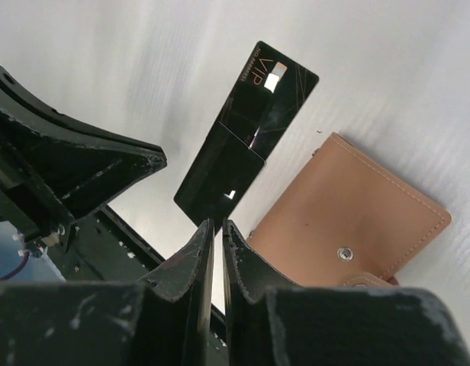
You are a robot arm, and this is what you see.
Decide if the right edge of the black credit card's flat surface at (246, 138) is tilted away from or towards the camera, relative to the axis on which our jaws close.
towards
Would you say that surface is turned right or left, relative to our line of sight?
left
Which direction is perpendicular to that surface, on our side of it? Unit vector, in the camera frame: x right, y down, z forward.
[-0.54, 0.11, -0.84]
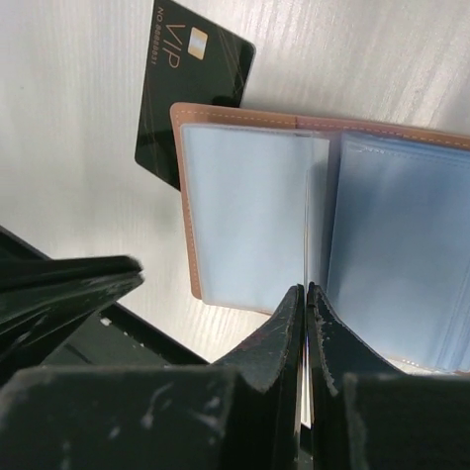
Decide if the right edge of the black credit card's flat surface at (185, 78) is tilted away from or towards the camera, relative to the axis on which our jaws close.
towards
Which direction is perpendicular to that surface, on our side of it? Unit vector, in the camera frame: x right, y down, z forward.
[-0.57, 0.39, -0.72]
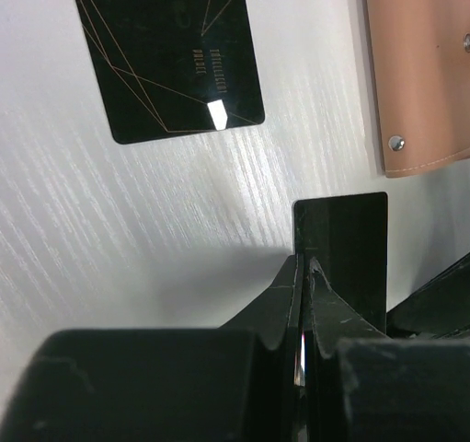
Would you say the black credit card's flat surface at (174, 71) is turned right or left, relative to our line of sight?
right
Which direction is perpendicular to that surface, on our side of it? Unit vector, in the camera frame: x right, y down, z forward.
[0.37, 0.13, -0.92]
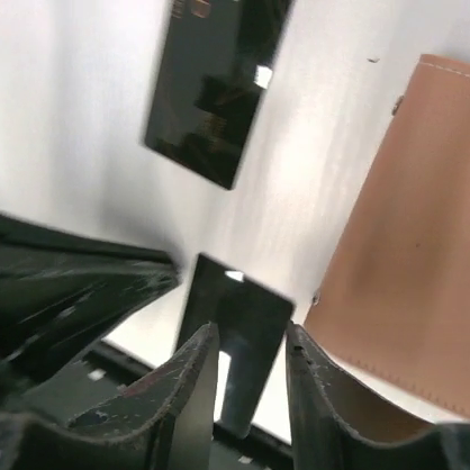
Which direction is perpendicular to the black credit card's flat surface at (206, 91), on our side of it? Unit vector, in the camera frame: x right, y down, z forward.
[-0.52, 0.20, -0.83]
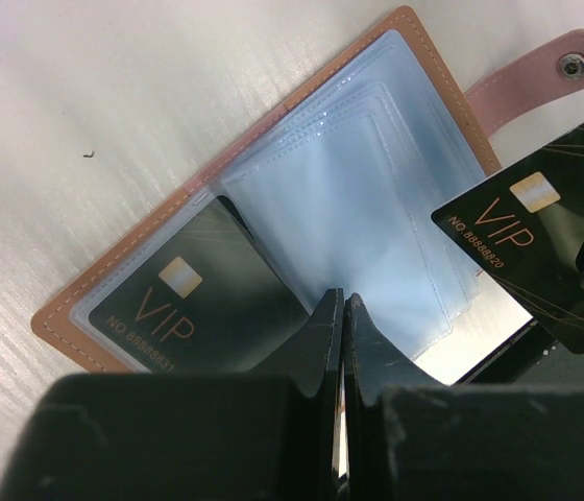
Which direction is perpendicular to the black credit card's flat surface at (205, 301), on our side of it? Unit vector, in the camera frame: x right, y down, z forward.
[0.27, 0.14, -0.95]
